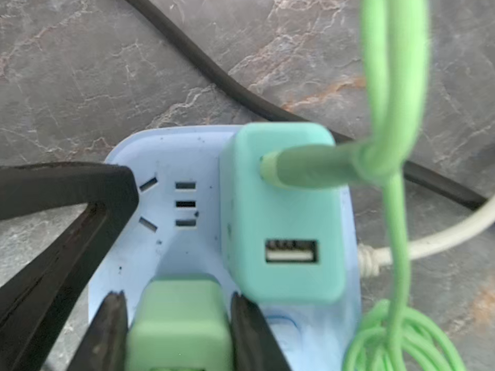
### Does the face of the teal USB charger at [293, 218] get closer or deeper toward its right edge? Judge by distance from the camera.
deeper

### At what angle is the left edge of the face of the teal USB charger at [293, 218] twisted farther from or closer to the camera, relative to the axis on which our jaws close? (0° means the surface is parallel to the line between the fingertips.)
5° farther

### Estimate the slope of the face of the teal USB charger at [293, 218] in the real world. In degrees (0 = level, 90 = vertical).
3°

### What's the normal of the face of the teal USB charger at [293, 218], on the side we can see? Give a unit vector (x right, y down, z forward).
(0.11, 0.07, -0.99)

